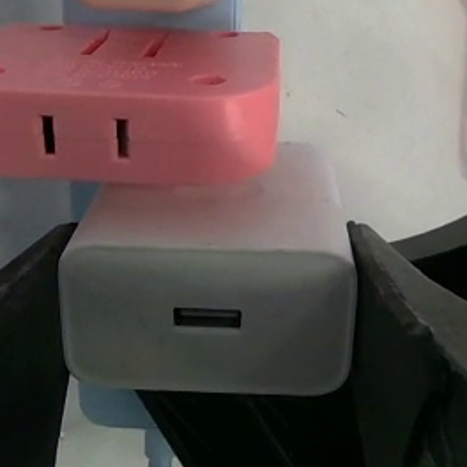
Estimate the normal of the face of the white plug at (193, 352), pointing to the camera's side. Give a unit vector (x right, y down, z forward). (-0.07, 0.44, -0.90)
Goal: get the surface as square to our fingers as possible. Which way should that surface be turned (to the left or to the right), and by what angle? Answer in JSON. {"turn": "right", "degrees": 4}
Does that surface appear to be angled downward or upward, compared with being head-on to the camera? down
